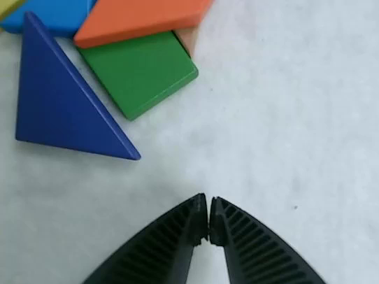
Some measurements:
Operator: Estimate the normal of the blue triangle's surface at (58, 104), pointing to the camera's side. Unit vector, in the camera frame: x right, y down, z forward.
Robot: [-0.10, -0.12, -0.99]
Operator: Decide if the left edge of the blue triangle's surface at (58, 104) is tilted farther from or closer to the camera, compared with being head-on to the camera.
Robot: farther
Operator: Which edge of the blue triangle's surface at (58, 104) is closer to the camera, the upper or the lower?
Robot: lower
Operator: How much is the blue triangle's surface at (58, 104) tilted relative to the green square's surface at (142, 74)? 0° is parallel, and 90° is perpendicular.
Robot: 3°
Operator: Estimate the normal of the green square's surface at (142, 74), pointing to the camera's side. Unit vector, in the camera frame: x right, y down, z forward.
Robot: [-0.07, -0.17, -0.98]
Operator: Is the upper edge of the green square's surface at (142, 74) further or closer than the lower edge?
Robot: further
